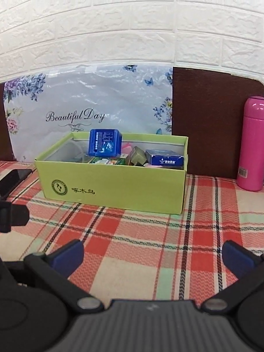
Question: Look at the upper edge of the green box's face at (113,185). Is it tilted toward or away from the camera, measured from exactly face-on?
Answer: Toward.

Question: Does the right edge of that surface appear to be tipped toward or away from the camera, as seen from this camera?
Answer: Toward.

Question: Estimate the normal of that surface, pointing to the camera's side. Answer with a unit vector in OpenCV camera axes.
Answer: (-0.24, 0.51, -0.83)

